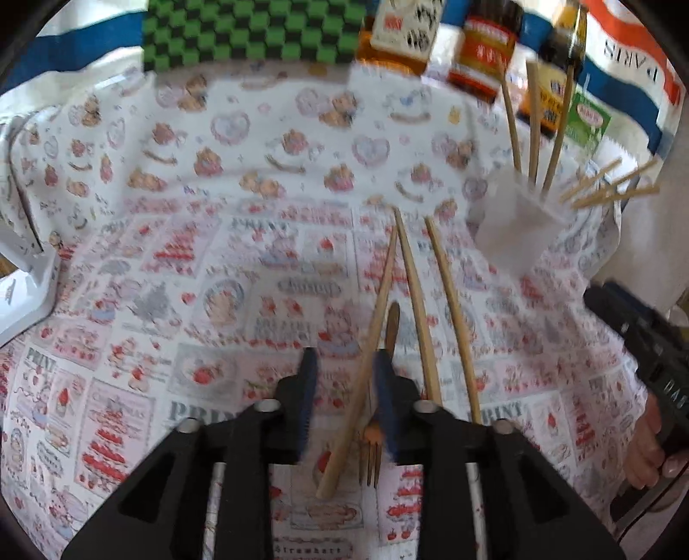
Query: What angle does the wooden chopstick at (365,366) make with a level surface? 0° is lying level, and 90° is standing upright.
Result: 2 deg.
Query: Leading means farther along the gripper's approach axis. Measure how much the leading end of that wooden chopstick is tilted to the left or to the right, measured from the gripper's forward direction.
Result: Right by 19 deg.
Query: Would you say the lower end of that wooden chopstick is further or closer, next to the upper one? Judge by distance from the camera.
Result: Closer.
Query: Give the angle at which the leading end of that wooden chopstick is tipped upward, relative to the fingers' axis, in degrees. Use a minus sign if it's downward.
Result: 32
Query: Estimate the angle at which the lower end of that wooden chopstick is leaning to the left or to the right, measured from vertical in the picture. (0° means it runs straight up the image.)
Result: Left by 15 deg.
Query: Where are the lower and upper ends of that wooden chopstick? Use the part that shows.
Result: (325,500) and (397,227)
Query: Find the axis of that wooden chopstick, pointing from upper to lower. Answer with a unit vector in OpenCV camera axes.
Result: [-0.27, 0.69, -0.67]
